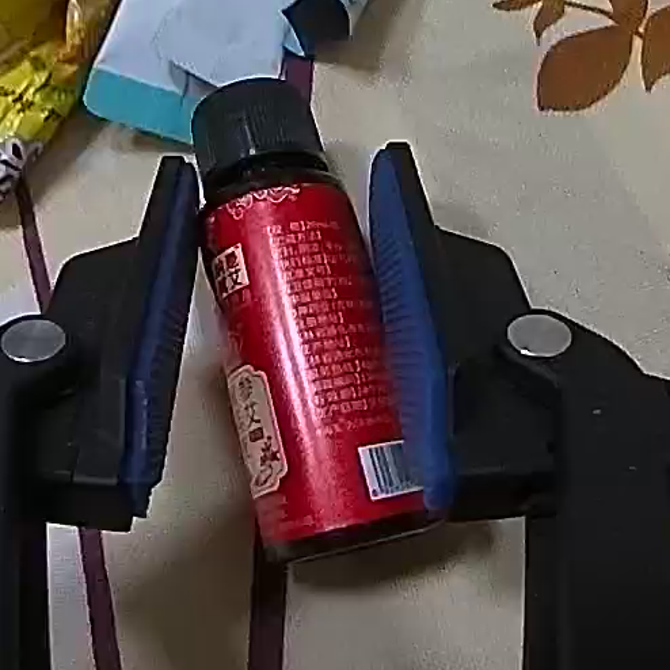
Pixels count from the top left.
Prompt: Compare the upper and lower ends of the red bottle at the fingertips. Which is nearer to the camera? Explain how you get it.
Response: Ends: lower 342,551; upper 253,79
Axis, upper to lower (right, down, forward): (0.19, 0.94, -0.29)
Result: the lower end

